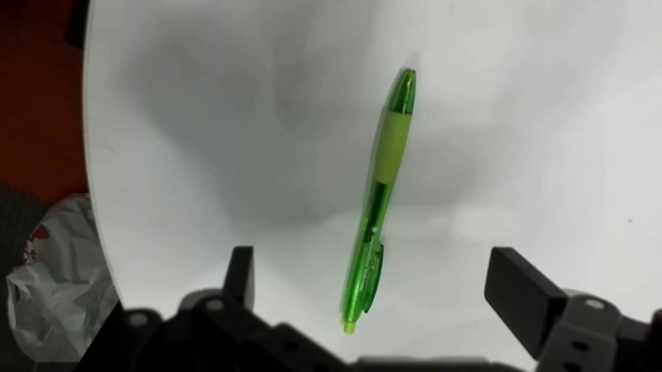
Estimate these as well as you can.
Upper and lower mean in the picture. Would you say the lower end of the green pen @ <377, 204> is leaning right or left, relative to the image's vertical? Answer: left
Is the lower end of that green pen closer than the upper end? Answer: no
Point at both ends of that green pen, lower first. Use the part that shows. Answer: <351, 334> and <405, 68>
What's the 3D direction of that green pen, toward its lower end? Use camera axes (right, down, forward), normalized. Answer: (-0.13, 0.92, 0.36)
